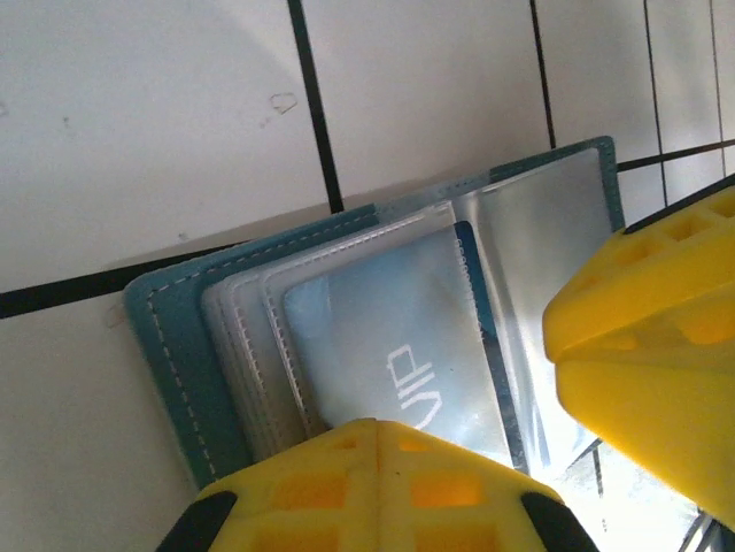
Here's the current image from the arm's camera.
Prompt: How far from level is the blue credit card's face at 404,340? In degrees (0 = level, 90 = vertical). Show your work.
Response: Normal (right, down, forward): (0.59, -0.06, -0.81)
Up: (0.61, -0.01, -0.80)
Result: 3°.

